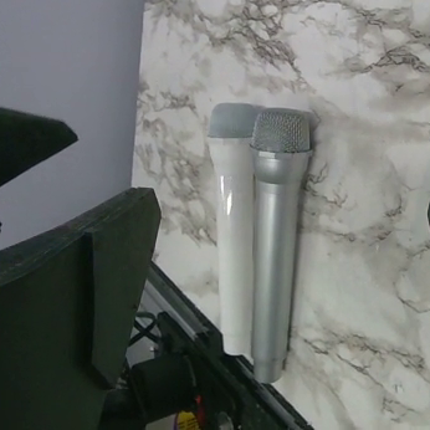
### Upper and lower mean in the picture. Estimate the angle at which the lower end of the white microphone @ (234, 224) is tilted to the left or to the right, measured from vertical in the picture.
Right by 3 degrees

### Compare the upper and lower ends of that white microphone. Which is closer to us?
Upper

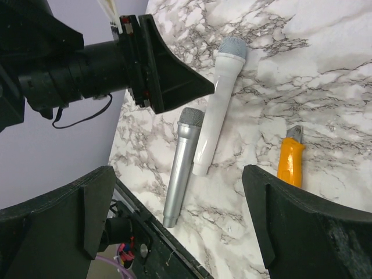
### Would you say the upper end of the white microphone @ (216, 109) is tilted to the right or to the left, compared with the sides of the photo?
Right

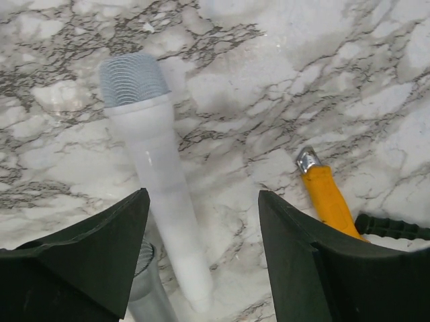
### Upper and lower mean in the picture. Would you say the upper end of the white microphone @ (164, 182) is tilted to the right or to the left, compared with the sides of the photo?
Left

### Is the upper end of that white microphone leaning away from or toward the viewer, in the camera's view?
Toward

